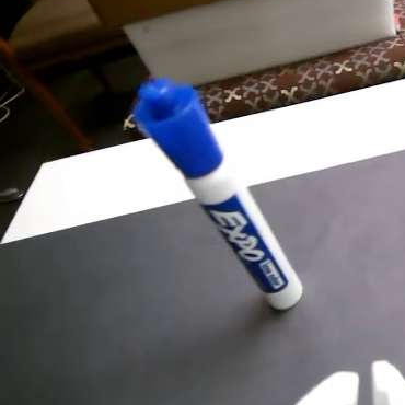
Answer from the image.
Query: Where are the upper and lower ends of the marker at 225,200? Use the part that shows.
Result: 149,80 and 293,306
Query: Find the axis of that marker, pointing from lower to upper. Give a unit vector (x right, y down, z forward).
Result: x=-0.43, y=-0.65, z=-0.63
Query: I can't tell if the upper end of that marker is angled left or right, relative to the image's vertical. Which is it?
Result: Left.
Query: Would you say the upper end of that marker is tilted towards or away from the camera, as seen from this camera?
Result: Towards the camera.
